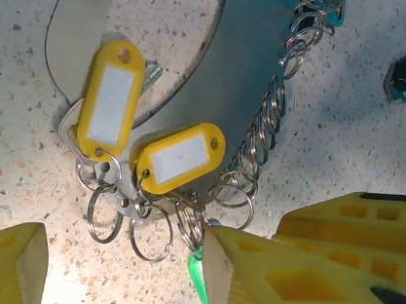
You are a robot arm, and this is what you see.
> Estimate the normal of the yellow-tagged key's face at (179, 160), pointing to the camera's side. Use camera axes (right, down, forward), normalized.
(0.67, 0.10, -0.74)
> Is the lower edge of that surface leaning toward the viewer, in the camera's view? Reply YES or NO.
NO
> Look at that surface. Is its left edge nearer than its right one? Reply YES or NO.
YES
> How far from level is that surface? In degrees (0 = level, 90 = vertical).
5 degrees.
